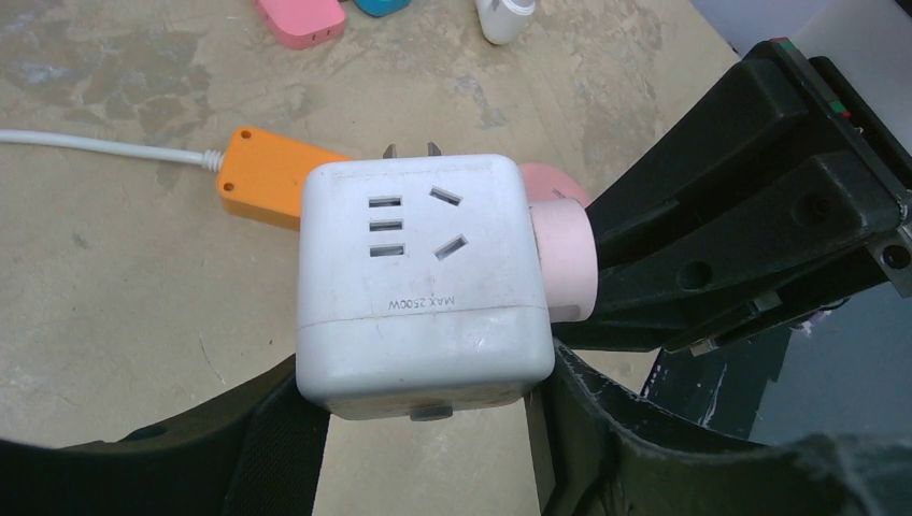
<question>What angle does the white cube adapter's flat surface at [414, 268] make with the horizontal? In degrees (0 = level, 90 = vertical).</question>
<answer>20°</answer>
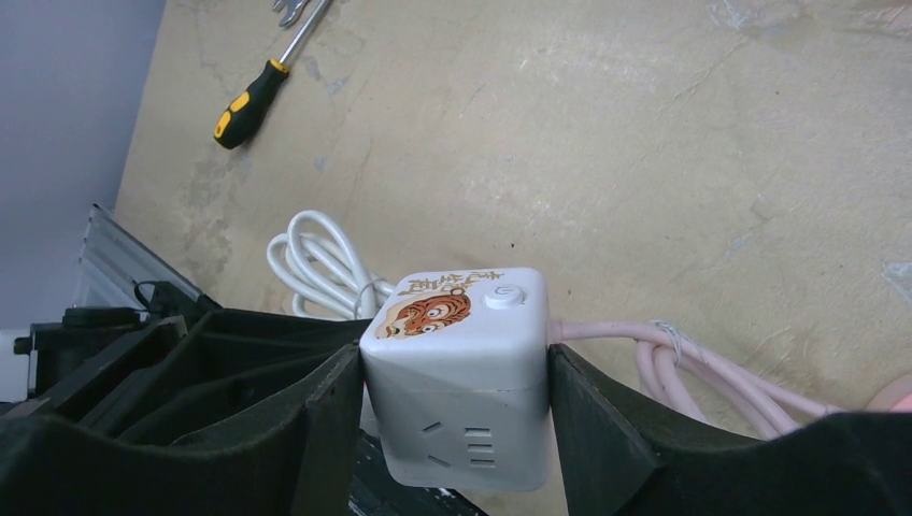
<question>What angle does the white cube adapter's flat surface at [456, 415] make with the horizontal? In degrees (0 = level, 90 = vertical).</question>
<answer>32°</answer>
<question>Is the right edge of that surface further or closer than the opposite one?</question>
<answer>closer</answer>
